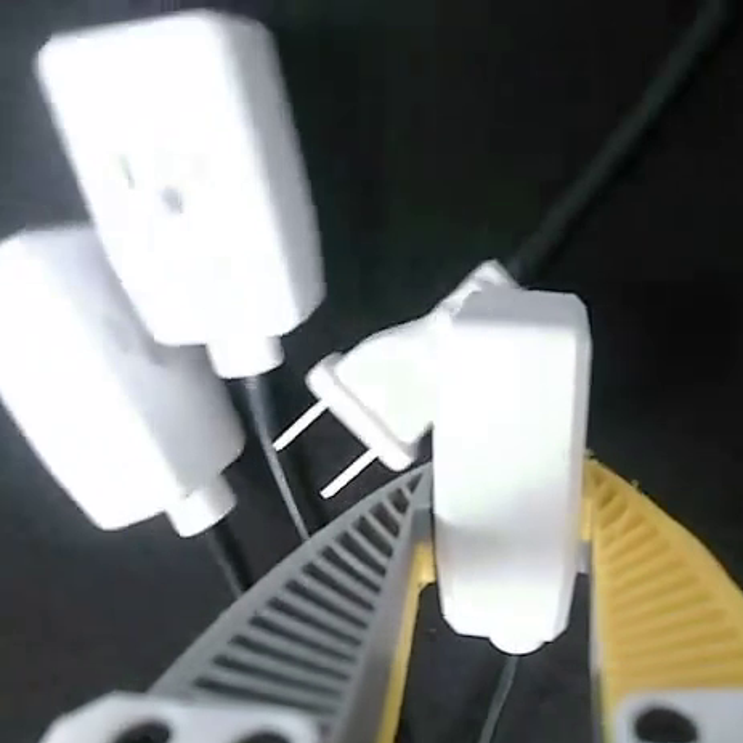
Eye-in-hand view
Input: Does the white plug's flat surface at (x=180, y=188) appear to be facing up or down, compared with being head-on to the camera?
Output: Down
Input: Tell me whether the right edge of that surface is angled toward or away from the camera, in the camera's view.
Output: Toward
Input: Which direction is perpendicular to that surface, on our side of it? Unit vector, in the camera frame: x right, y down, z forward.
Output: (-0.22, 0.37, -0.90)
